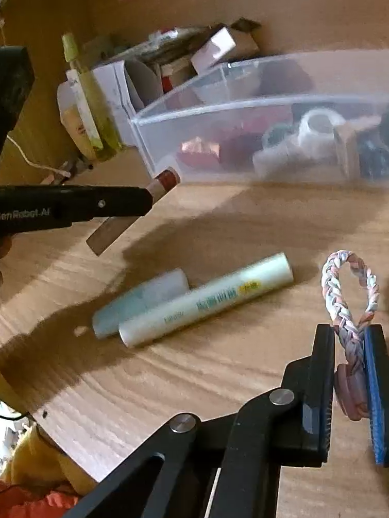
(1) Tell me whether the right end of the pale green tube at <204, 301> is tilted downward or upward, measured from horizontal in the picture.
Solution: up
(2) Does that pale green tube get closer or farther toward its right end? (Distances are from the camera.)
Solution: closer
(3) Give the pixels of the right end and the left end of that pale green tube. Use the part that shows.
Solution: <289, 264> and <121, 338>
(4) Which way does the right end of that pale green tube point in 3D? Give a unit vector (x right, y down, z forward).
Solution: [0.90, -0.39, -0.18]
